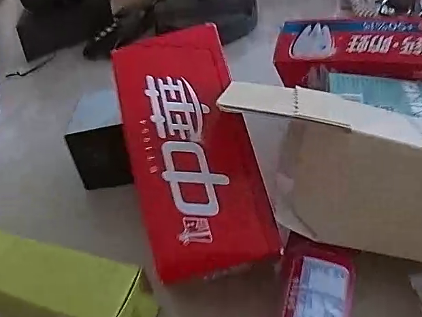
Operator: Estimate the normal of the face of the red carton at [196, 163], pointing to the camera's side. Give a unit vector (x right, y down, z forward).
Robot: [-0.01, -0.29, -0.96]
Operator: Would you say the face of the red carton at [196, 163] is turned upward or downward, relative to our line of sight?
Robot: up
